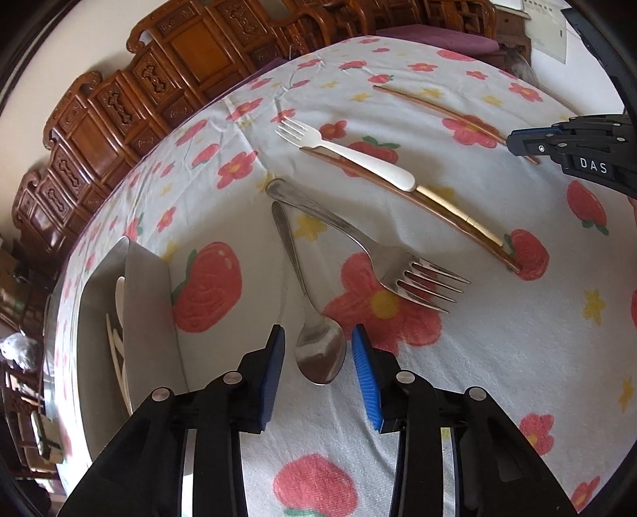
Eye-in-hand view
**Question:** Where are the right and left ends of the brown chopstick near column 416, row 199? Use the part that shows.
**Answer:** column 521, row 267 and column 301, row 147

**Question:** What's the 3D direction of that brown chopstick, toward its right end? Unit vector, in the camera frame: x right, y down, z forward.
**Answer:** (0.64, 0.53, -0.55)

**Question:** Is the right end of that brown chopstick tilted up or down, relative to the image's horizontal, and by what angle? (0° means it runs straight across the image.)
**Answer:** Down by 29°.

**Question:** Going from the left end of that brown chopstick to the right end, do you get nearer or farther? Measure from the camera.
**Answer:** Nearer.

